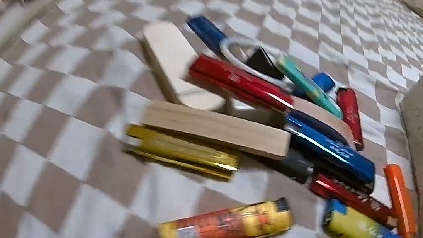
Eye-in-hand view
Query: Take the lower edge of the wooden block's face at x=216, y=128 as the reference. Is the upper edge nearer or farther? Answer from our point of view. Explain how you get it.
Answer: Normal (right, down, forward): (-0.03, -0.42, -0.91)
Result: Farther.
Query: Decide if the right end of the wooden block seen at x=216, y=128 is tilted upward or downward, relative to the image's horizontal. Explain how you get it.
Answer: Ends: right x=288, y=148; left x=143, y=111
Result: Down.
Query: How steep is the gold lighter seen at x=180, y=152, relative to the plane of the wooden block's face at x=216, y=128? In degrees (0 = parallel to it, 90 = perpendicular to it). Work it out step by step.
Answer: Ends: left x=123, y=135; right x=236, y=171
Axis, right to left (right, down, forward): (-0.95, -0.32, 0.06)
Other normal: (-0.03, -0.42, -0.91)
Result: 6 degrees.
